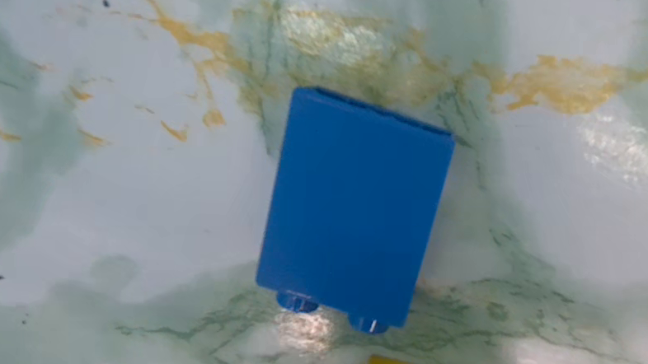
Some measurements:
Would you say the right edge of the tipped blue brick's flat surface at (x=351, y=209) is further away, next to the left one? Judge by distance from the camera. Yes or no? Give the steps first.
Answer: Normal (right, down, forward): (-0.24, 0.17, -0.96)
Result: No.
